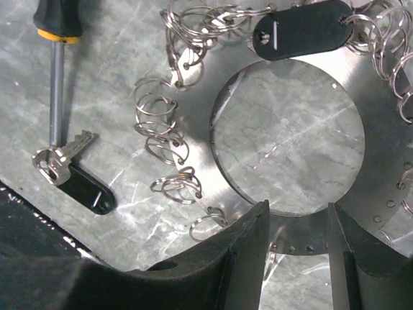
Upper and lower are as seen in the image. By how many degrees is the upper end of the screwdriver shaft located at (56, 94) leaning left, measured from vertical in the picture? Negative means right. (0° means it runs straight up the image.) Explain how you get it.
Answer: Ends: upper (57, 40); lower (55, 145)
Result: -1
